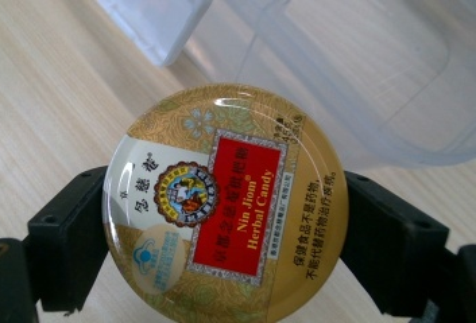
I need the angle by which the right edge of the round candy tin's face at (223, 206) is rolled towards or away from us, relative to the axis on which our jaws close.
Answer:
Towards by 1 degree
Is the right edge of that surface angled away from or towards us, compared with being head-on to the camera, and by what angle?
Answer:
Away by 6 degrees
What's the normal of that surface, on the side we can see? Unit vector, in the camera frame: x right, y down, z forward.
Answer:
x=0.15, y=-0.08, z=-0.99
